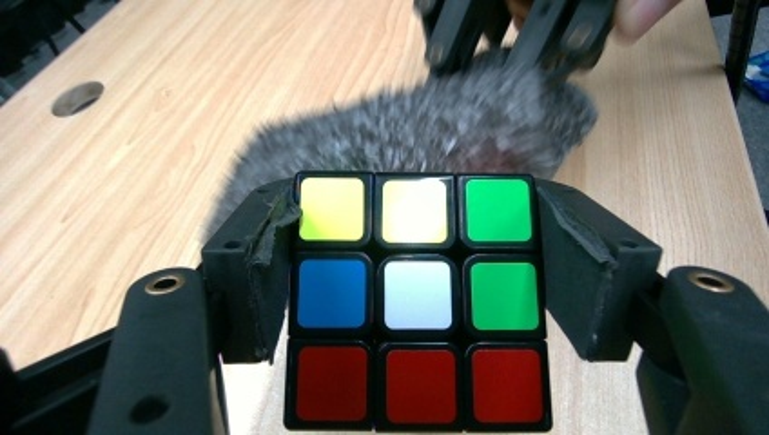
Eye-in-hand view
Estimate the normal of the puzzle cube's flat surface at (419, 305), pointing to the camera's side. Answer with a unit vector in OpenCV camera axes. (-0.01, -0.25, -0.97)
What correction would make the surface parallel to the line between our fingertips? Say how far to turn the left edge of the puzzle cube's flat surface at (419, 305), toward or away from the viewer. 0 degrees
